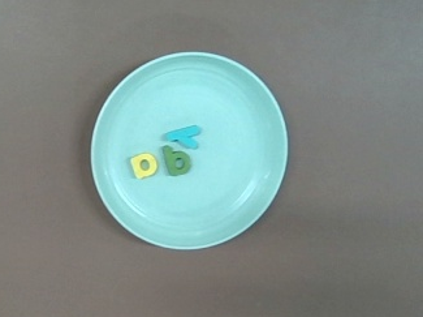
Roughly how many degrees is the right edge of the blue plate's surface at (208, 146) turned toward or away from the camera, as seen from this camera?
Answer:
Away by 11°
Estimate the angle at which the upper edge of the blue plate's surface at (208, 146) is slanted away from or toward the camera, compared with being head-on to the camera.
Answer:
Toward by 7°
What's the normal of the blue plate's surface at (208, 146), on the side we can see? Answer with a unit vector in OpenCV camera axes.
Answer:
[0.20, 0.15, -0.97]
